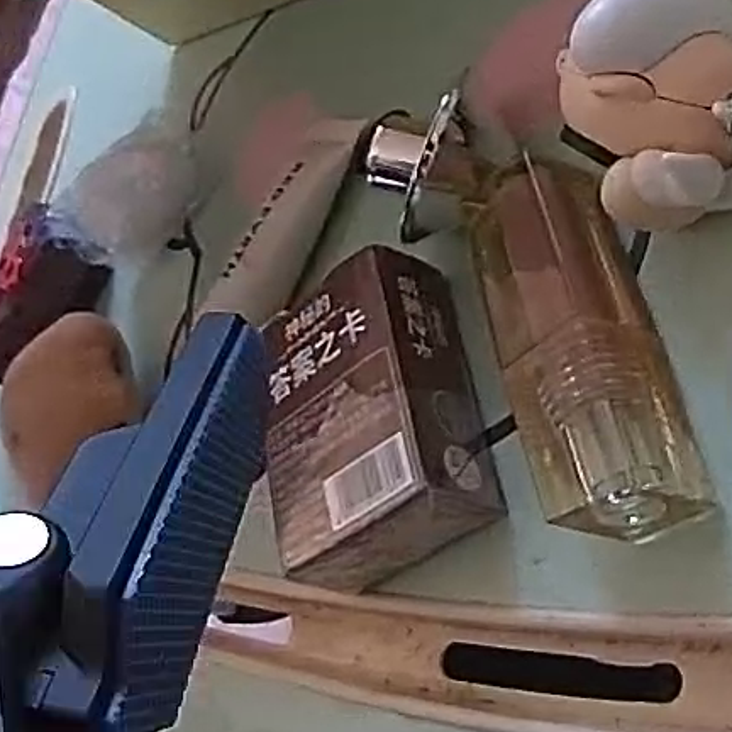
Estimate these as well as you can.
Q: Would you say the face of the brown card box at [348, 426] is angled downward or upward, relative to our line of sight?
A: up
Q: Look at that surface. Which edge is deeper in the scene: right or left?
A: left
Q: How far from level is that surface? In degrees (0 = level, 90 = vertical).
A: 1°
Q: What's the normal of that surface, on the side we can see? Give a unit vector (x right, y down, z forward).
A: x=-0.73, y=-0.26, z=-0.63
